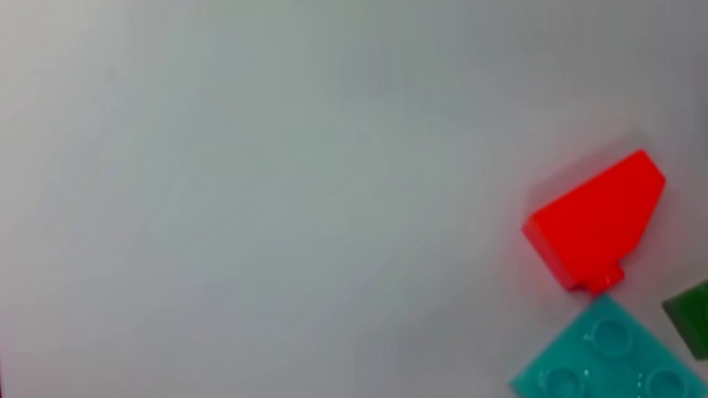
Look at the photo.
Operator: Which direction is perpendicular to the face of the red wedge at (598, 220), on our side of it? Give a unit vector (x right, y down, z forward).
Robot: x=-0.05, y=-0.19, z=-0.98
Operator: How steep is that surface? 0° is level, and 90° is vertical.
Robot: 3 deg
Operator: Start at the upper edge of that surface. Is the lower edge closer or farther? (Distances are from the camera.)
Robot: Closer
